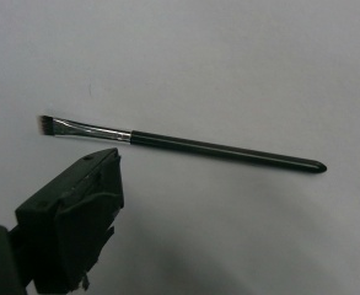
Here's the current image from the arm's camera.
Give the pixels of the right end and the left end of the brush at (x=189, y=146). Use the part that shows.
(x=326, y=168) and (x=39, y=122)
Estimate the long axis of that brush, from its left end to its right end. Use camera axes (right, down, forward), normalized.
x=0.98, y=0.16, z=-0.11
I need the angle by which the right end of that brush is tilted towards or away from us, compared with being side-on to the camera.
towards by 6°
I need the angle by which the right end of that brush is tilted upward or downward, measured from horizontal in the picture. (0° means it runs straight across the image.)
down by 9°
